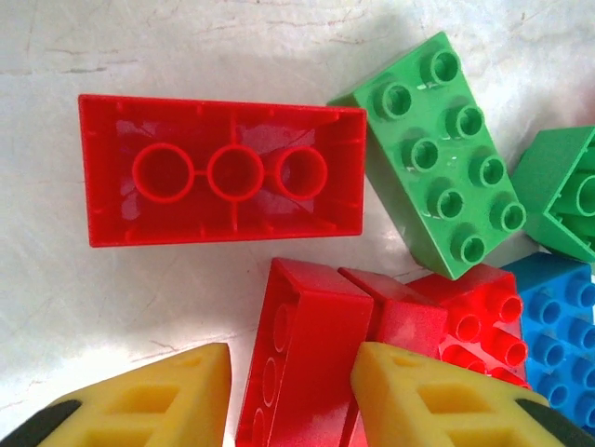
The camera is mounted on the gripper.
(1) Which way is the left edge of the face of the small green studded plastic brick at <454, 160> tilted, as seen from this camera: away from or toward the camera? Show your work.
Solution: Normal (right, down, forward): x=0.26, y=0.18, z=-0.95
Result: Toward
